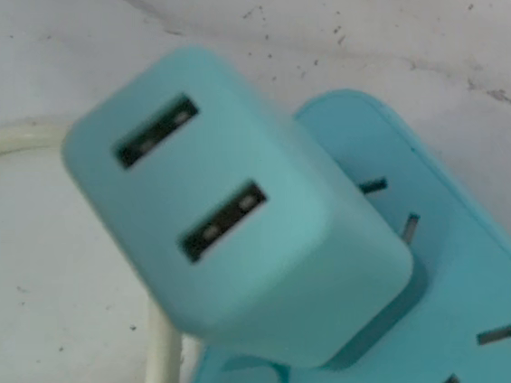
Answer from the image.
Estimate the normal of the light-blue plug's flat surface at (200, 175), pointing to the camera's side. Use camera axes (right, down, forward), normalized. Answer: x=-0.55, y=-0.31, z=-0.78
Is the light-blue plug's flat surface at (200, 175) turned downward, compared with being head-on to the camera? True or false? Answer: False
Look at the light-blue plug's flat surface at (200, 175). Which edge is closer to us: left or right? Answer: The right edge
